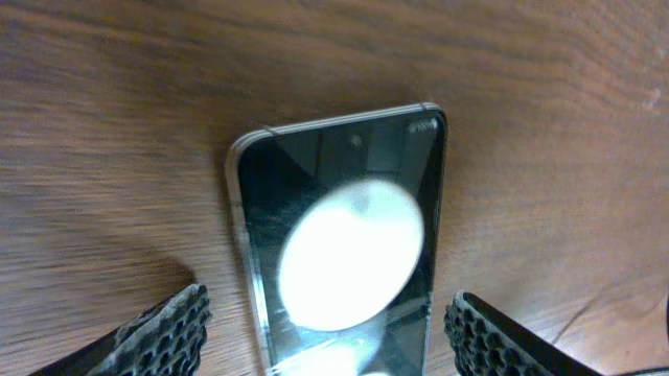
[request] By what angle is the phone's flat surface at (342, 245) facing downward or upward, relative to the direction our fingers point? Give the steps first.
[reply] Normal (right, down, forward): (0.45, 0.34, -0.82)
Fingers: (0.01, -0.44, 0.90)
Result: 4° upward.
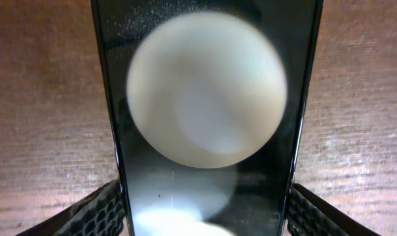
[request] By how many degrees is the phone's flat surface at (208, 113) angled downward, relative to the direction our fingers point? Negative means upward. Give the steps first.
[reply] Normal (right, down, forward): (-0.02, 0.31, -0.95)
Fingers: (0.05, -0.44, 0.90)
Result: -8
